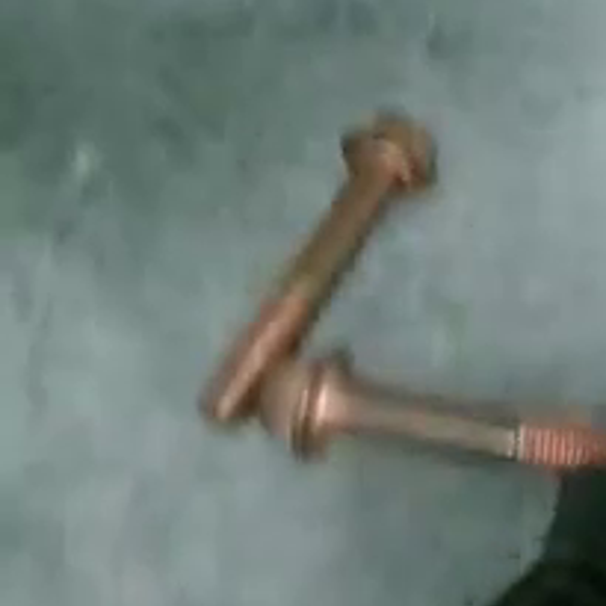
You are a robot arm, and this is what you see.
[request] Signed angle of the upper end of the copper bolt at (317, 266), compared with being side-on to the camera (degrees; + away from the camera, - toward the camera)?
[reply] 28
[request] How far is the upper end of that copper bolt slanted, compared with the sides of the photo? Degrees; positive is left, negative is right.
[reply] -34
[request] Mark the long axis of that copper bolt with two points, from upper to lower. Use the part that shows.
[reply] (414, 123) and (213, 420)
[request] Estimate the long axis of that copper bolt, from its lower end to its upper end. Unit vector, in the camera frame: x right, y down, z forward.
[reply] (0.45, -0.77, 0.45)
